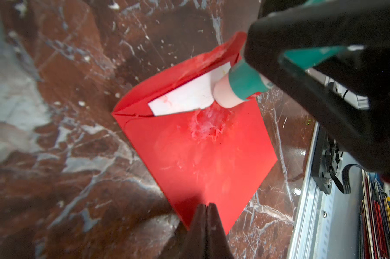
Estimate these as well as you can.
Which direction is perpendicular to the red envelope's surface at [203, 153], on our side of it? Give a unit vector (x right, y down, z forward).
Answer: (0.53, -0.03, -0.85)
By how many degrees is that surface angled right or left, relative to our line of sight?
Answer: right by 35°
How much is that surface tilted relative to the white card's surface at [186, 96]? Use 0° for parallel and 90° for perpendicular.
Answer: 4°
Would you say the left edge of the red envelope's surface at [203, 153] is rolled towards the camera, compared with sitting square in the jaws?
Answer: yes
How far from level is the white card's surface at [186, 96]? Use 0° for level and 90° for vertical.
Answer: 6°
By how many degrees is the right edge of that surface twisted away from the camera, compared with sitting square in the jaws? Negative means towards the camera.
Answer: 36
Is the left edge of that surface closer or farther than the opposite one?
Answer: closer
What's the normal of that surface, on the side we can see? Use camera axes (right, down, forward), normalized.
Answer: (0.51, 0.04, -0.86)
